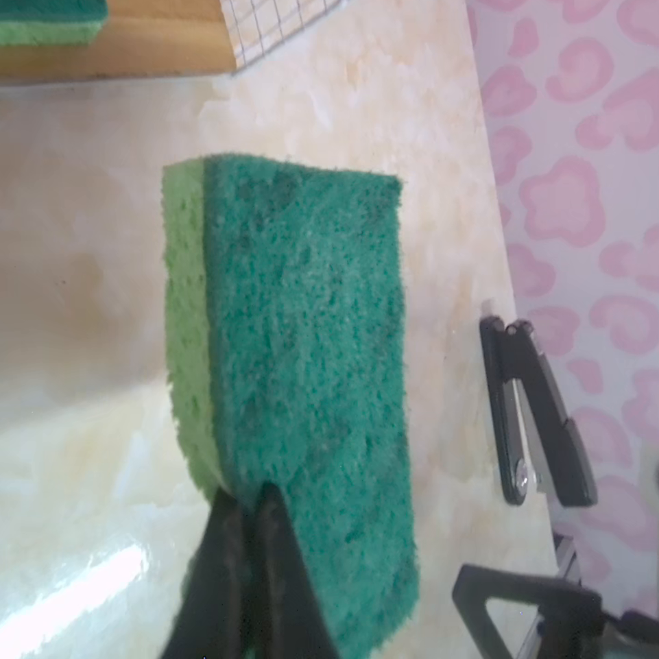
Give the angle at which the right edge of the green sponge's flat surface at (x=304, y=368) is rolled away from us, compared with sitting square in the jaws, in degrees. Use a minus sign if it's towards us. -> 45
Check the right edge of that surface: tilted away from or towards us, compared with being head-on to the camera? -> Away from us.
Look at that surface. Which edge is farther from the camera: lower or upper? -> The lower edge.
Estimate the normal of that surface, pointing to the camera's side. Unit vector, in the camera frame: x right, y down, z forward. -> x=0.83, y=0.11, z=-0.54
